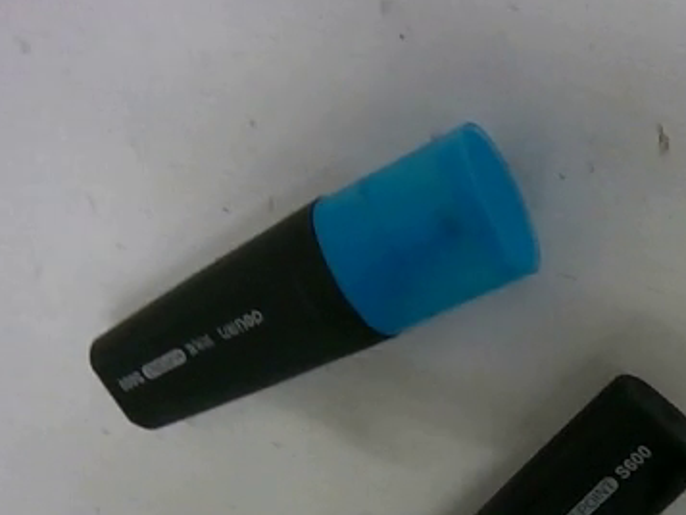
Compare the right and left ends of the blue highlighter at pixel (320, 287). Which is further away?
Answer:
Left
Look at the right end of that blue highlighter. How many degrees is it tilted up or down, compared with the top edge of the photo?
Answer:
26 degrees up
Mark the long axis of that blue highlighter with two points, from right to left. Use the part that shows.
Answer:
(518, 190) and (109, 393)
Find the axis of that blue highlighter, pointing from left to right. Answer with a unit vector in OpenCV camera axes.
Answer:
(0.72, -0.38, -0.57)
